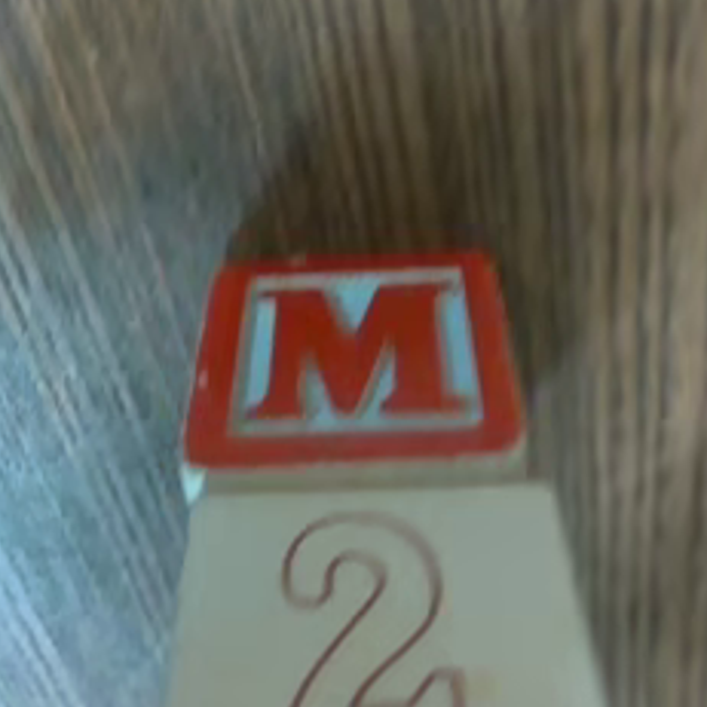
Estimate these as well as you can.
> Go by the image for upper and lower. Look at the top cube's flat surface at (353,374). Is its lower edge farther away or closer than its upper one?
Closer.
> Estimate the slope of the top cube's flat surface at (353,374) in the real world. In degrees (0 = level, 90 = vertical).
86°.
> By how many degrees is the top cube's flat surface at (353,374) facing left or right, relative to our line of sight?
0°.
